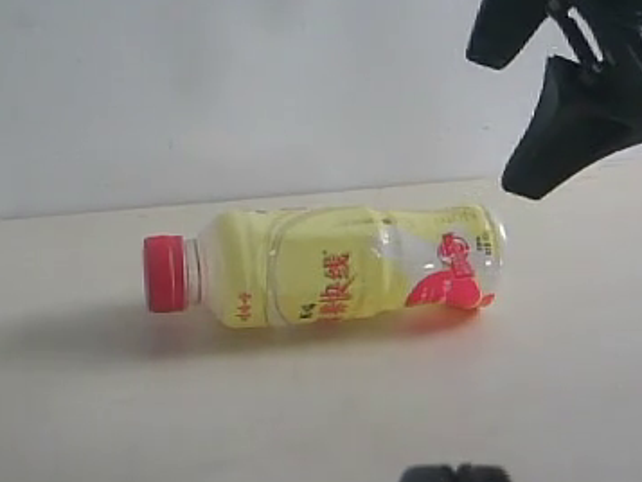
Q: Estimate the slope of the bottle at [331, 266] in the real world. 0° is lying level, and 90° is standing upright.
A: 0°
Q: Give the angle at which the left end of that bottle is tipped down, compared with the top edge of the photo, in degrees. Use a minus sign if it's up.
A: 2
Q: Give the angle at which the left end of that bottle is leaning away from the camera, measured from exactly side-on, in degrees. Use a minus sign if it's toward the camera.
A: -11
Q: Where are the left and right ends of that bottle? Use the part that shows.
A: [144, 273] and [505, 259]
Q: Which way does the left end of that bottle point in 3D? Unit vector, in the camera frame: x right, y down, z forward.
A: [-0.98, 0.03, -0.18]
